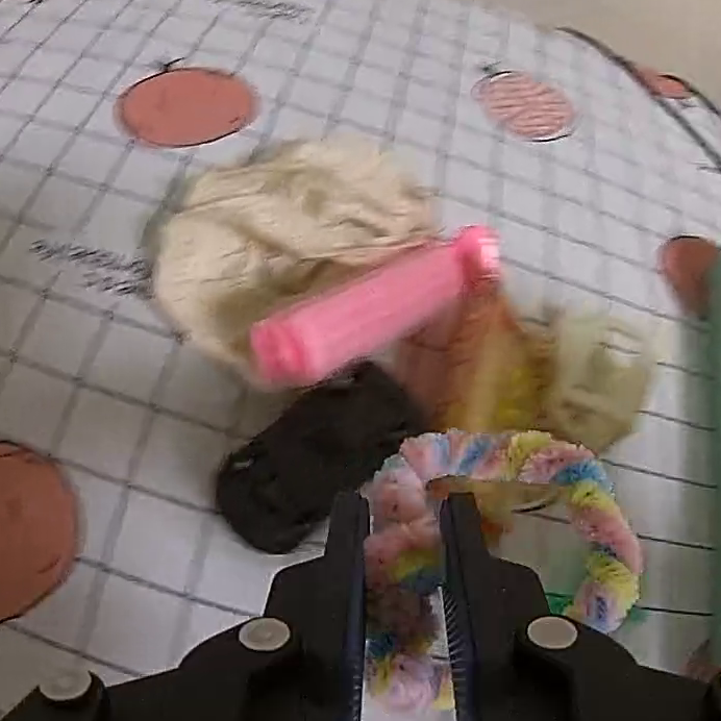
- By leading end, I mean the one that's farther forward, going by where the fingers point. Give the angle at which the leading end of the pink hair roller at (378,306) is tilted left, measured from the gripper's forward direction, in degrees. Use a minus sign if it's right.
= -39
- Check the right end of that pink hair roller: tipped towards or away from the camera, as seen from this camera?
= away
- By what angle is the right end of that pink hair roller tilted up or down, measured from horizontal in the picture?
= 30° up
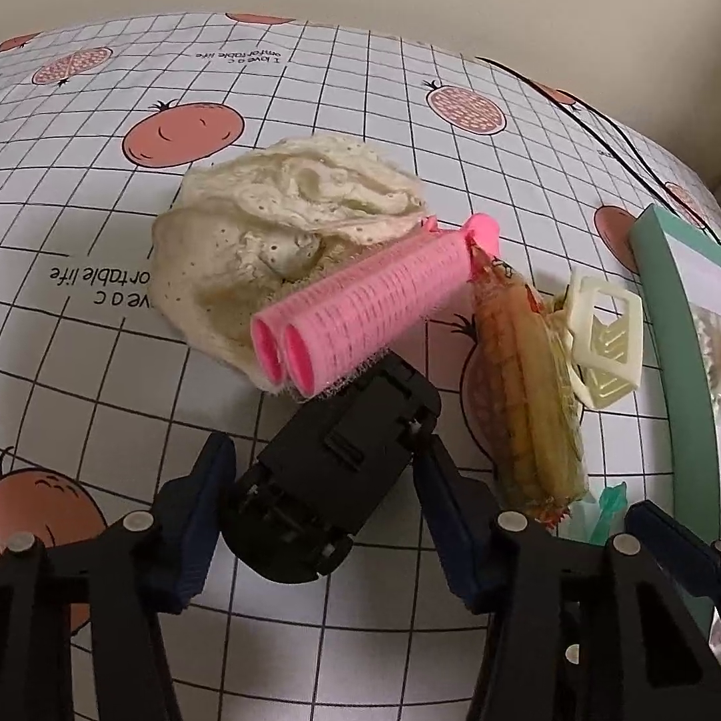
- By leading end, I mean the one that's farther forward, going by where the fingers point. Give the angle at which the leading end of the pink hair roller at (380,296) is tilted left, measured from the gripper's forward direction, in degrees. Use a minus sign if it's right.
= -46
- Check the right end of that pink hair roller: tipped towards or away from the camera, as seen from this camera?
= away
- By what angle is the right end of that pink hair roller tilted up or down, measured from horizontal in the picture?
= 32° up
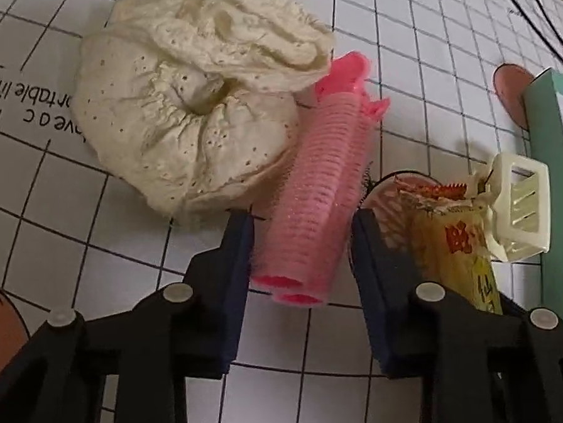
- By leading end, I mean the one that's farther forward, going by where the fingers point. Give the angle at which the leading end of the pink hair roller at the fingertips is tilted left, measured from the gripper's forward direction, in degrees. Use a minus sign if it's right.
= -18
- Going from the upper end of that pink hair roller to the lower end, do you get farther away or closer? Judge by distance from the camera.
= closer
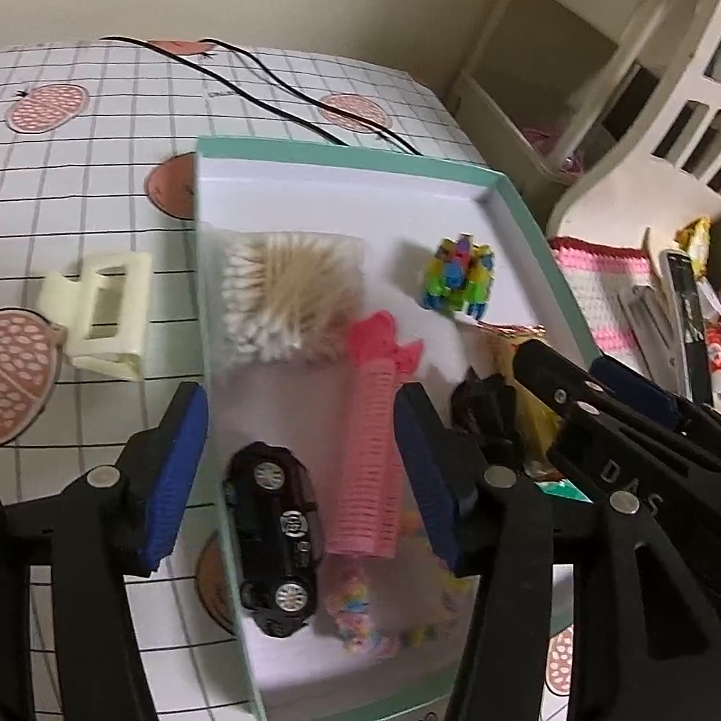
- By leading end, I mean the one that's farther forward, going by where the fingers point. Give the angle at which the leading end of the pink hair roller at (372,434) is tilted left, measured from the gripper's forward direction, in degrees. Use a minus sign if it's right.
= -11
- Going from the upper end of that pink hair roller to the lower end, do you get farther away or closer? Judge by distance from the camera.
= closer
